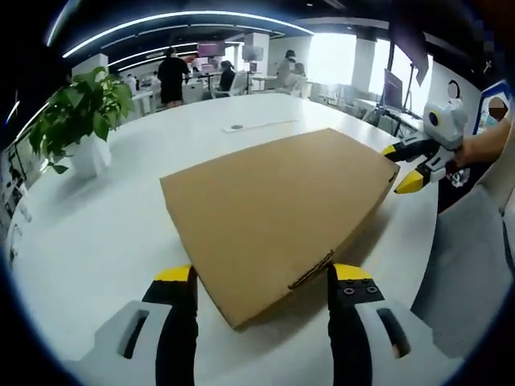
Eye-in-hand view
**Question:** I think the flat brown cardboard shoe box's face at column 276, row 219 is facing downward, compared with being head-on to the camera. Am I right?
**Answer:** Nope

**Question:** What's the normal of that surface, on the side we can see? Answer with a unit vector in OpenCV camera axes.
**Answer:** [0.03, -0.74, -0.68]

